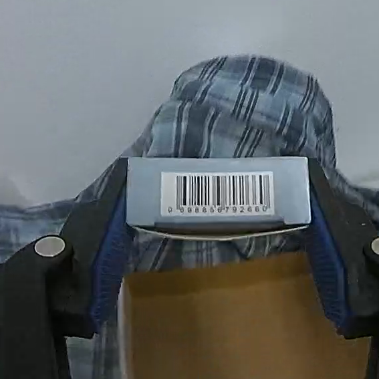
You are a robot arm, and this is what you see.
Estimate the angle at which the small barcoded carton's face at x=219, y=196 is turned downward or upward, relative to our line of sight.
4 degrees up.

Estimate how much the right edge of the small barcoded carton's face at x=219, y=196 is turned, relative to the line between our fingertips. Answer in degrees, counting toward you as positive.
-3

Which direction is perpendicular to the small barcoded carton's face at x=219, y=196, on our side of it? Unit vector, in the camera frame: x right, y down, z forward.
(0.01, -0.09, -1.00)

